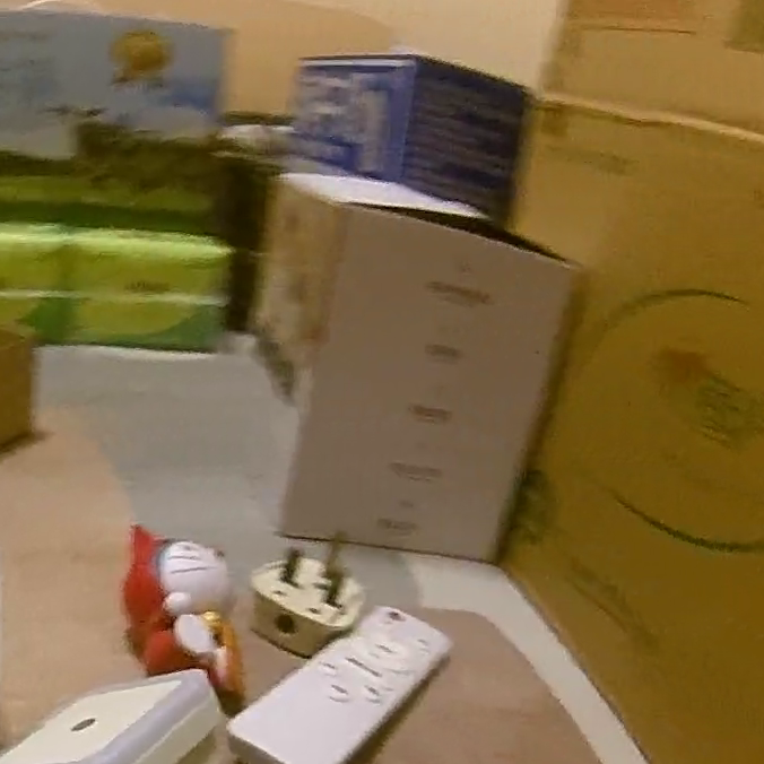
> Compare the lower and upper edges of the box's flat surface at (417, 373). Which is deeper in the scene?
The lower edge
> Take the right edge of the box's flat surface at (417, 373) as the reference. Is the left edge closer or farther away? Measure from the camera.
Closer
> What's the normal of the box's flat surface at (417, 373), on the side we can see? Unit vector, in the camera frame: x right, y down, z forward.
[0.30, 0.32, -0.90]
